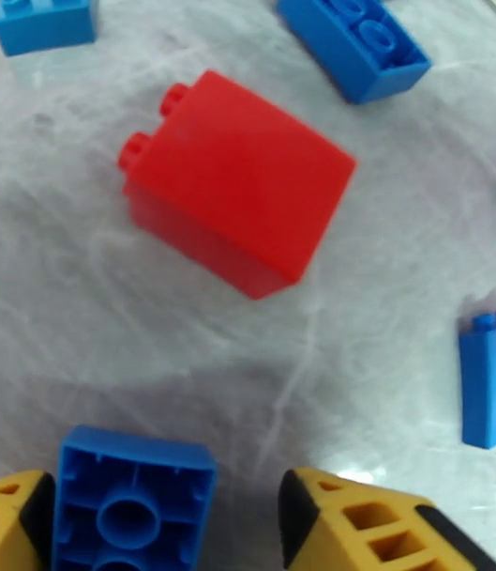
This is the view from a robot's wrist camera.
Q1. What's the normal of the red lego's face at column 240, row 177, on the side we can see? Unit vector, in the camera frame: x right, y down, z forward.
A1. [0.23, -0.13, -0.97]

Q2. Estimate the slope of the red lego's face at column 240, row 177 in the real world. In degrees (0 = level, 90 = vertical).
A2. 0 deg

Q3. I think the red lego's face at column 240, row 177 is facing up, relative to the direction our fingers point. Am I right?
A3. yes

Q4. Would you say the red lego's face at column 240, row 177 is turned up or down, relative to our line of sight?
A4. up

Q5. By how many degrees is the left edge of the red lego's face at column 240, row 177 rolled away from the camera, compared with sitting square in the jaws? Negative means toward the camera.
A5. -1

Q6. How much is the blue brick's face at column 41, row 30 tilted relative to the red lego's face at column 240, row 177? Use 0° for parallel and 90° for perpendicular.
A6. 88 deg

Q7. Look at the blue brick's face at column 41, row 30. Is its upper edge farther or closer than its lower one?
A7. closer

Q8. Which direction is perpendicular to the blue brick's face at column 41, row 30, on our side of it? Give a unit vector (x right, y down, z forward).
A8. [0.10, 0.98, -0.16]

